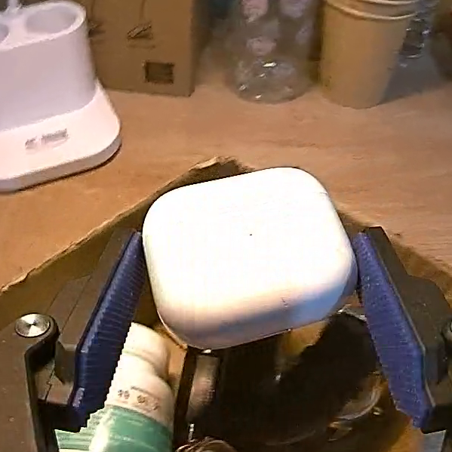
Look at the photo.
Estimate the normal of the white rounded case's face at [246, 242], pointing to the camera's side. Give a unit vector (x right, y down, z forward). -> [0.00, -0.51, -0.86]
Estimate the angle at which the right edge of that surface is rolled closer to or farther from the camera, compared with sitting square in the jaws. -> Farther by 2°
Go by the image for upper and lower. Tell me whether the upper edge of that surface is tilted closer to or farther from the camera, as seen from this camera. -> Farther
